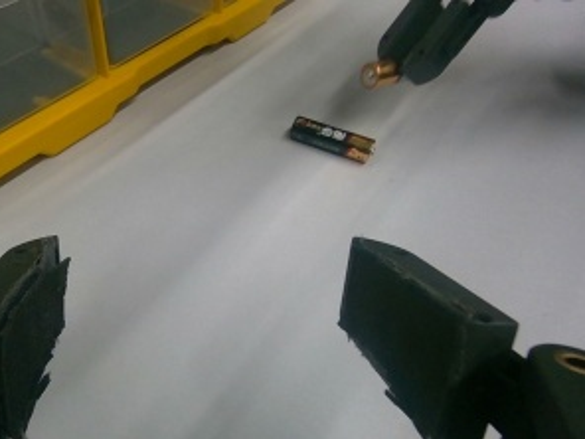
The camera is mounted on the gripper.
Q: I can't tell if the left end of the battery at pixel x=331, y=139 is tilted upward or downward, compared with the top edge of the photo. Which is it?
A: Up.
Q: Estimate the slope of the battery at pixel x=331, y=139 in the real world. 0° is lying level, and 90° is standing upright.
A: 0 degrees.
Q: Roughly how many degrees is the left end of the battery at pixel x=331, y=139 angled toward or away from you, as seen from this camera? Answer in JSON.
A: {"direction": "away", "degrees": 8}
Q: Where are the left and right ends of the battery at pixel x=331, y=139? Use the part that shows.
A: x=292, y=126 and x=372, y=153
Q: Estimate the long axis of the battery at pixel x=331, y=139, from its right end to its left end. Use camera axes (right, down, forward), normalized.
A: [-0.91, -0.40, 0.14]
